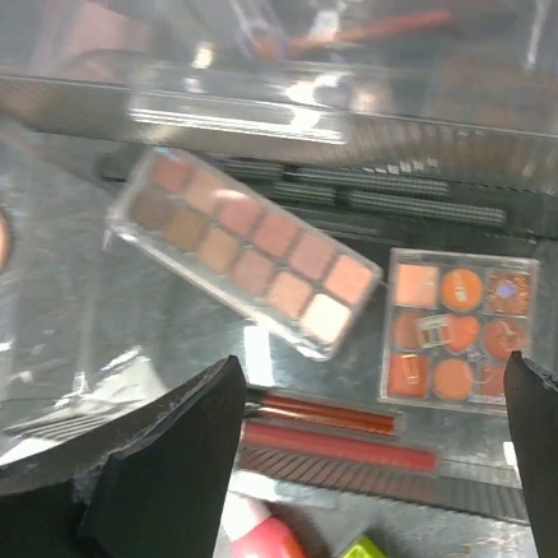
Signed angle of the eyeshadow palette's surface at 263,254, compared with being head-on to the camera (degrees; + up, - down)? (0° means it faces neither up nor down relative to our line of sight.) 8
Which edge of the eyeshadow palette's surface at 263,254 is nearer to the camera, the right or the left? the right edge
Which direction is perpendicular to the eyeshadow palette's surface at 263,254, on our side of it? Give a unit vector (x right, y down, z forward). [-0.30, -0.10, -0.95]
